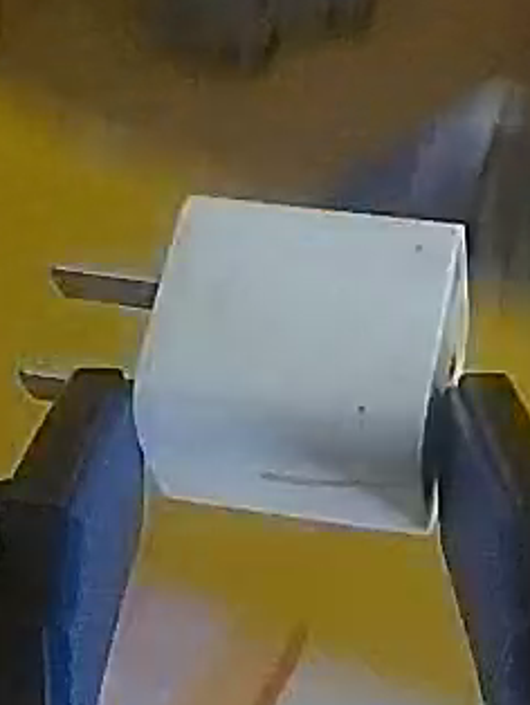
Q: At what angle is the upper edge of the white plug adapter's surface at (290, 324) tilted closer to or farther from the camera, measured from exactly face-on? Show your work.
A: Normal (right, down, forward): x=-0.10, y=-0.48, z=-0.87
Result: 30 deg farther.
